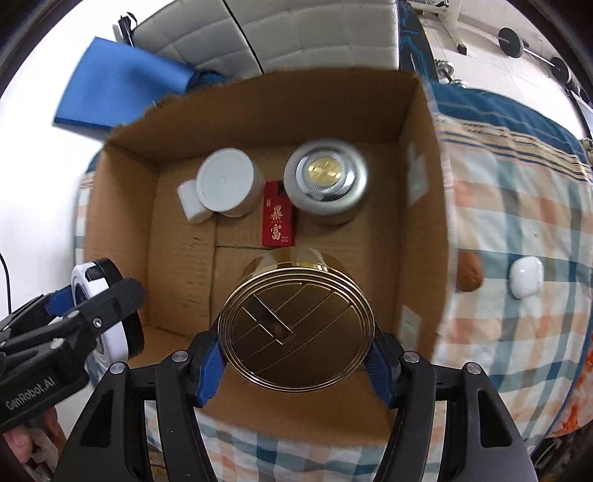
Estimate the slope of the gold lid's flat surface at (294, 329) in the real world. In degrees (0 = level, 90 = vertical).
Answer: 15°
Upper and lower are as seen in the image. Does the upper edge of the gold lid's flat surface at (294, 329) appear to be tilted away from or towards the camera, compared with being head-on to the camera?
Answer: towards
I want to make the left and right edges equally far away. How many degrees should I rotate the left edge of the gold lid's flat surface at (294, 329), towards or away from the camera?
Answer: turn it 2° towards the camera
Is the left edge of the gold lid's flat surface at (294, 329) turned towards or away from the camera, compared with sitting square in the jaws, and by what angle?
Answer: 2° away
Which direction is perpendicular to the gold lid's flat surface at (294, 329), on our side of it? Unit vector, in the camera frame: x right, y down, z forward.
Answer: x=-0.02, y=0.08, z=-1.00
